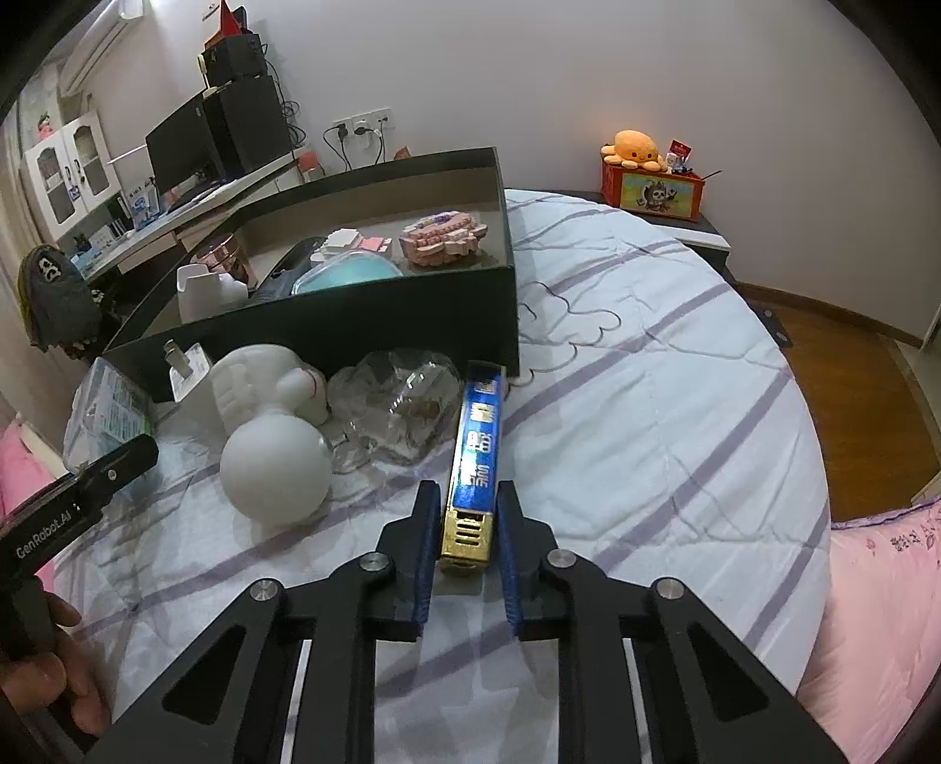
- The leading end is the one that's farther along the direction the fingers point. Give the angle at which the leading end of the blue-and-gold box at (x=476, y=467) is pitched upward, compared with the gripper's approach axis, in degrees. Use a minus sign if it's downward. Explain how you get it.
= Ends: upper (x=487, y=362); lower (x=463, y=571)
Axis, lower to upper (right, down, forward): (0.10, -0.73, 0.68)
Fingers: (-0.02, -0.20, 0.98)
Result: 36
